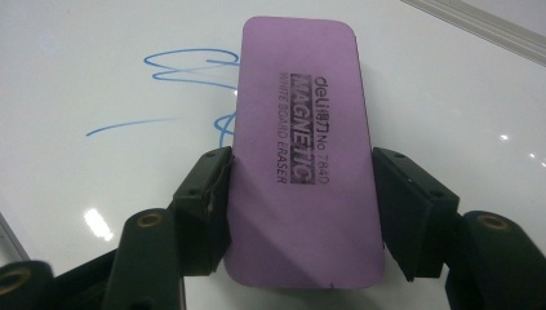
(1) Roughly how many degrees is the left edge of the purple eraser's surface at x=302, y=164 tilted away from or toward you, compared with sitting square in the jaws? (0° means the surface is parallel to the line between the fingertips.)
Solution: 0 degrees
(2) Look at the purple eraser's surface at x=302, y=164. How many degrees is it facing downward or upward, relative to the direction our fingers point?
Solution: Upward by 38 degrees
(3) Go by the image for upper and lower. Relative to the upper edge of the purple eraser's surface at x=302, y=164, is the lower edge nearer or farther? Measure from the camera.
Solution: Nearer
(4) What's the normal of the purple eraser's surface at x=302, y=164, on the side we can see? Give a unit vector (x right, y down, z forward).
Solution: x=0.01, y=-0.35, z=-0.94
